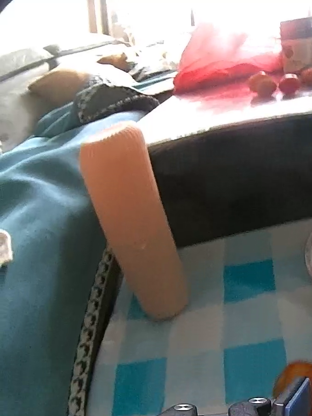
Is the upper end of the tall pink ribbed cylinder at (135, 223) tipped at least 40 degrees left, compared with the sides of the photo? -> No.
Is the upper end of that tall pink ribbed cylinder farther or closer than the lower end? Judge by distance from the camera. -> Closer.
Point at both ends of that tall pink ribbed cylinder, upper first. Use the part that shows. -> (110, 126) and (171, 316)
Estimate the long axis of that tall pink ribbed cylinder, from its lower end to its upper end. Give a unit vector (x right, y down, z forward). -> [-0.29, -0.88, -0.39]
